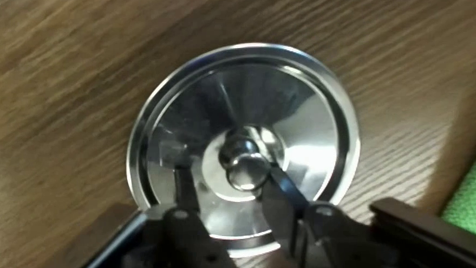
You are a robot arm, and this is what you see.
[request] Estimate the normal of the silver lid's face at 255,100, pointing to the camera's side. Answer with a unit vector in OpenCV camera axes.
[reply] x=0.21, y=0.37, z=-0.90
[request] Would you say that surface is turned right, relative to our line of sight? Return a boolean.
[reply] True
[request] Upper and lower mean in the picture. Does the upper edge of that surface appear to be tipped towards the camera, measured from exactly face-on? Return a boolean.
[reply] True
